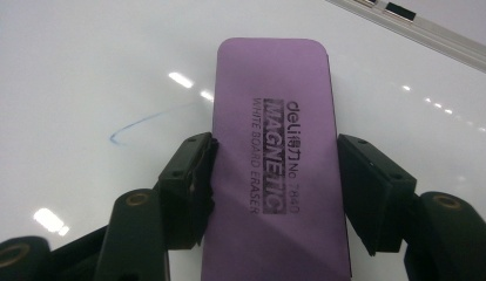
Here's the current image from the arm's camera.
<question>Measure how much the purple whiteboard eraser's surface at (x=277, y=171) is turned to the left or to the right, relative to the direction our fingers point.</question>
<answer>left by 3°</answer>
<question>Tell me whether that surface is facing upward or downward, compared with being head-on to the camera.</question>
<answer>up</answer>
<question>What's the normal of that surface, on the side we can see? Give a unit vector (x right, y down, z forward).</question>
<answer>(-0.05, -0.32, -0.95)</answer>
